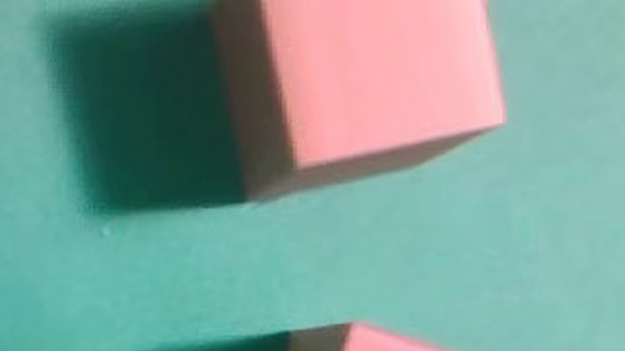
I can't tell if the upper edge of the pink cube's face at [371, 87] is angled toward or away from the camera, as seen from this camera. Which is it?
away
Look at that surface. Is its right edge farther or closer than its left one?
farther
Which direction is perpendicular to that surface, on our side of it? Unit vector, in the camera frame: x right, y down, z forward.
[0.25, -0.19, -0.95]
